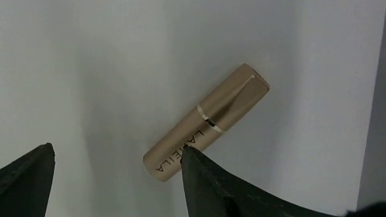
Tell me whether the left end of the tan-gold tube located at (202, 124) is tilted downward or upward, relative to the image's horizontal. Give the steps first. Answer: Ends: left (147, 169); right (260, 75)
Result: down
